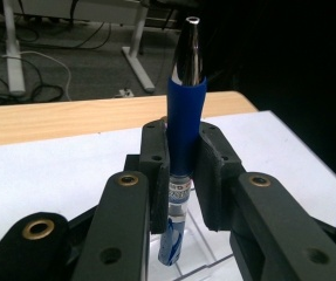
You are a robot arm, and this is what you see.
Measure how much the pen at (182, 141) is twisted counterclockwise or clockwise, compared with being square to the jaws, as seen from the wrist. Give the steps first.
Ends: lower (173, 265); upper (191, 16)
Axis, upper to lower (right, down, forward): (-0.03, 0.86, 0.51)
Fingers: (-0.02, -0.30, 0.95)
Result: Clockwise by 1°
